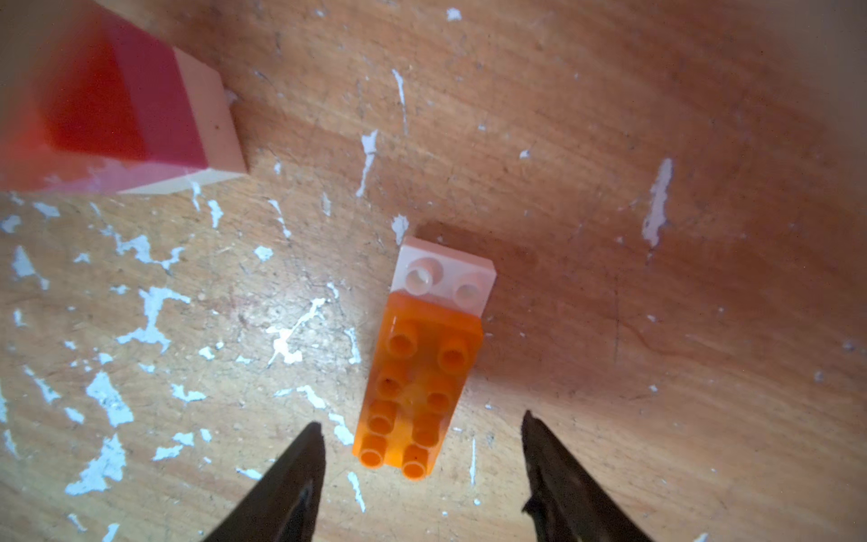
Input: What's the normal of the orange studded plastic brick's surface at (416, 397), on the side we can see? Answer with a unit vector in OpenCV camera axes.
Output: (-0.04, 0.27, -0.96)
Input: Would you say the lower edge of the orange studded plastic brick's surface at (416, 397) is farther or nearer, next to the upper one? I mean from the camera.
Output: farther
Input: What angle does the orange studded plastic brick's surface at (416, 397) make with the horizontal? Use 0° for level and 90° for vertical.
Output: 4 degrees
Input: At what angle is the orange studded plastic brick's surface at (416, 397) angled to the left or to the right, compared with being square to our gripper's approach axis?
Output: 4 degrees to the left
